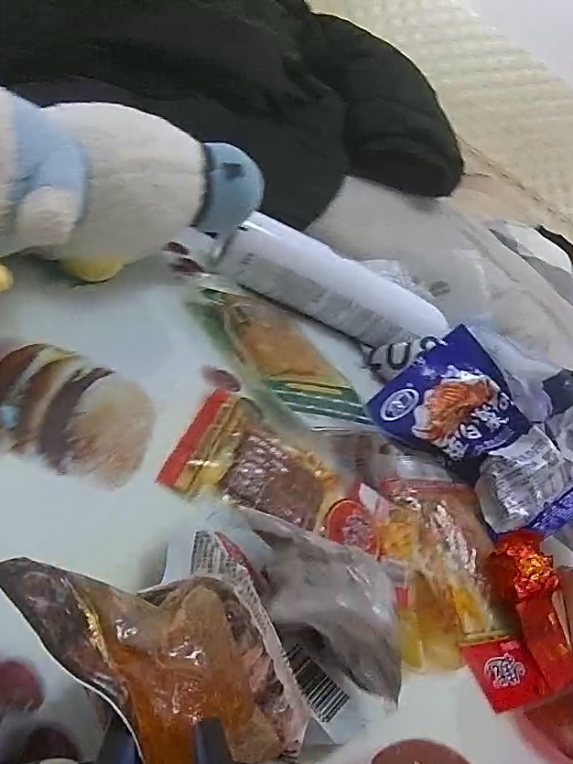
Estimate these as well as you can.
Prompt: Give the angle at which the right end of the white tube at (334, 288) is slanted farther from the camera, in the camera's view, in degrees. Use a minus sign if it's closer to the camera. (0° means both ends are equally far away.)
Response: 22

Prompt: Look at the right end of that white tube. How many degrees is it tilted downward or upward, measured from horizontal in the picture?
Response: 26° down

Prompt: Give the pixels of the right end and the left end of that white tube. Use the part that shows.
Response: (441, 344) and (224, 238)

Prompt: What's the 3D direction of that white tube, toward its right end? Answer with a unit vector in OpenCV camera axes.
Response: [0.86, 0.36, 0.36]

